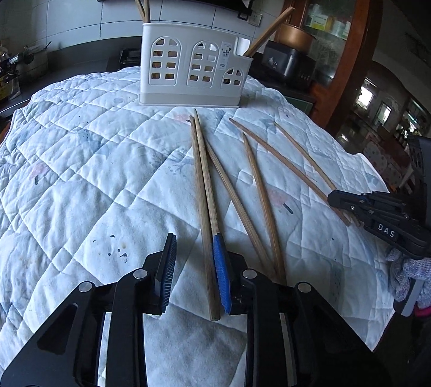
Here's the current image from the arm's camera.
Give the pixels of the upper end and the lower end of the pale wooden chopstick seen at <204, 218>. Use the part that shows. <191, 115> and <215, 320>
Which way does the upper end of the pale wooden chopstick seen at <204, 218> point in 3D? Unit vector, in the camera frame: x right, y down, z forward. (-0.14, -0.78, 0.60)
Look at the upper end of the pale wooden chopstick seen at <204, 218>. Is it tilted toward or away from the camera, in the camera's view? Away
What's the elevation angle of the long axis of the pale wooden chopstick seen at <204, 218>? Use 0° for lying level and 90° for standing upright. 1 degree
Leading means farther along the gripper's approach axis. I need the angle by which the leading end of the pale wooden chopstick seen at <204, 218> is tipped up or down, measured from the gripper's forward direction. 36 degrees up
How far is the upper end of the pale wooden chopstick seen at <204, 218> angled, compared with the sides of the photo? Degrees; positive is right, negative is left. -7
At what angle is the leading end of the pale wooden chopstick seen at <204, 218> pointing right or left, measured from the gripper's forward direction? 5 degrees left
